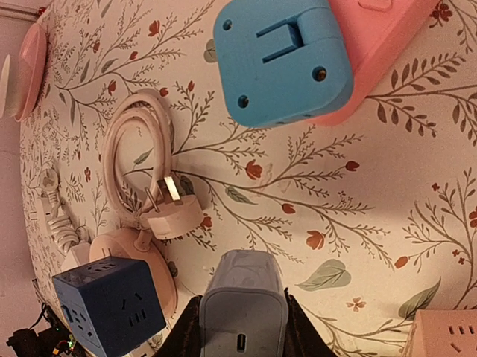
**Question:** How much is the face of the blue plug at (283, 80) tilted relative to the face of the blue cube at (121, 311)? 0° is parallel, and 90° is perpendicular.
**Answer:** 81 degrees

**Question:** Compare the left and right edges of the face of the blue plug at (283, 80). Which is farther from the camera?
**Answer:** left

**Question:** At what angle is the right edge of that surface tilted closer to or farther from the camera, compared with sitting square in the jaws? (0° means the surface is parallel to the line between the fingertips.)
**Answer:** 38 degrees closer

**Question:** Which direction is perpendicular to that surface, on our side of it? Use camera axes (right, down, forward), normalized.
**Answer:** (-0.63, 0.13, -0.77)

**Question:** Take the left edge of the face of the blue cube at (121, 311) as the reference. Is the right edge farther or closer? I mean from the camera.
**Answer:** farther

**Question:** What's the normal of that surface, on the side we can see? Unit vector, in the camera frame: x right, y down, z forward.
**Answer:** (0.84, -0.20, -0.51)

